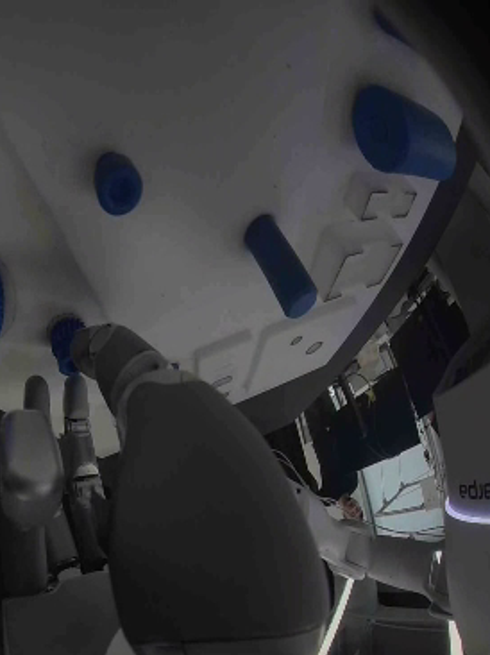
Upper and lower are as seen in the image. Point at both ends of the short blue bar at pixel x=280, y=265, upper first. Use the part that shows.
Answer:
x=251, y=222 and x=307, y=311
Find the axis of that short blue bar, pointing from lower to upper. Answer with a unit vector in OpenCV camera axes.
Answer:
(-0.46, -0.80, 0.39)
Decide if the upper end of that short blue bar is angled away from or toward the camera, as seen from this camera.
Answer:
Away
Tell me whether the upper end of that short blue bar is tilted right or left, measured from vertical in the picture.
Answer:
Left
